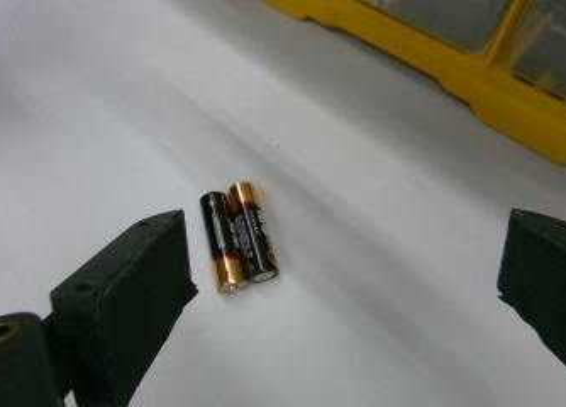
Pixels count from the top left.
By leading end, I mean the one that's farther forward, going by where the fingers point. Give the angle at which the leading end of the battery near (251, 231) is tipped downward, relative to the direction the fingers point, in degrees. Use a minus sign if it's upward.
-45

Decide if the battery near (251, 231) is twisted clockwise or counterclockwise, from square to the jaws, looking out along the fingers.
CCW

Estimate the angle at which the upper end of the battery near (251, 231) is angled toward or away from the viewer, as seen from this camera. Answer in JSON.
{"direction": "away", "degrees": 25}

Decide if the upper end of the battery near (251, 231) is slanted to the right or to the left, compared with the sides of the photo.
left

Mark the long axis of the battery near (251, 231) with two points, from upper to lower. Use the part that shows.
(237, 183) and (266, 279)

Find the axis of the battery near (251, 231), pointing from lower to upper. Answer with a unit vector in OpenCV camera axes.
x=-0.31, y=-0.84, z=0.45

